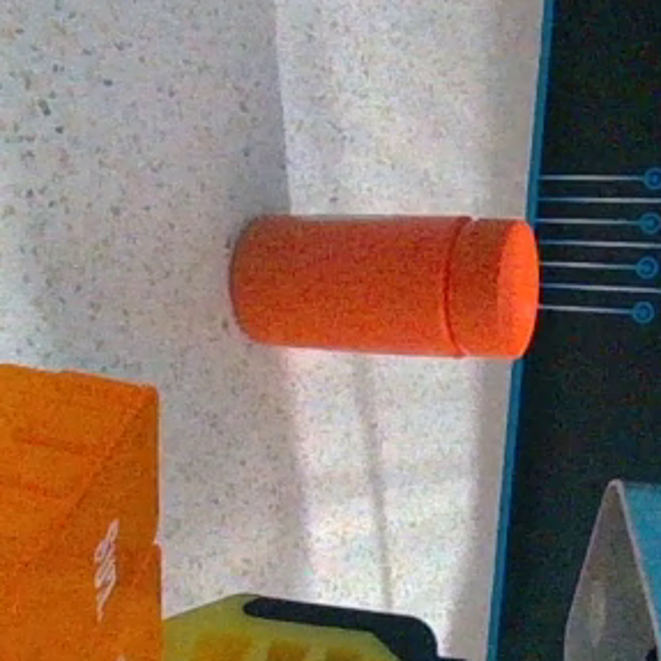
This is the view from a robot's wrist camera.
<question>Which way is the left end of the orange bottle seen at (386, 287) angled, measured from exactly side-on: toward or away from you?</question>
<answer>away</answer>
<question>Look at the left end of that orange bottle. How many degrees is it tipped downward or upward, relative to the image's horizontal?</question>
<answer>0°</answer>
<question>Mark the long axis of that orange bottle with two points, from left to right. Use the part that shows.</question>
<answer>(231, 286) and (538, 288)</answer>
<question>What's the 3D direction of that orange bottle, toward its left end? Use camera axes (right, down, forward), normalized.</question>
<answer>x=-0.88, y=-0.02, z=0.48</answer>
